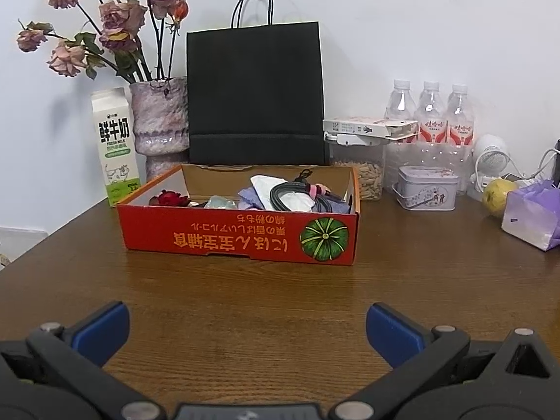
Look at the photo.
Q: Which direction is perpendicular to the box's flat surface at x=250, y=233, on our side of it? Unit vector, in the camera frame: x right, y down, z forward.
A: x=-0.16, y=0.40, z=-0.90
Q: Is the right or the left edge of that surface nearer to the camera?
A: the right edge
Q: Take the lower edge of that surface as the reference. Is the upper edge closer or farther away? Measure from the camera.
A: closer
